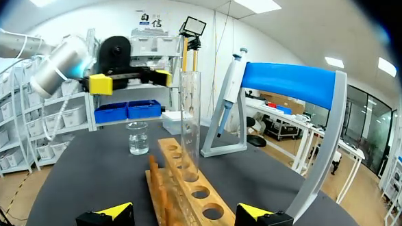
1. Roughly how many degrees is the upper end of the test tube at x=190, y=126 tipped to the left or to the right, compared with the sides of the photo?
0°
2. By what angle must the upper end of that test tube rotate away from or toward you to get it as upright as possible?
Turn it away from me by 2°
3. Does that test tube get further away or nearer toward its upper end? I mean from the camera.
Nearer
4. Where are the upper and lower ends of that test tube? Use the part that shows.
x=190, y=72 and x=189, y=181
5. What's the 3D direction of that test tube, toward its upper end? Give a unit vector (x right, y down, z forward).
[0.03, -0.97, -0.23]
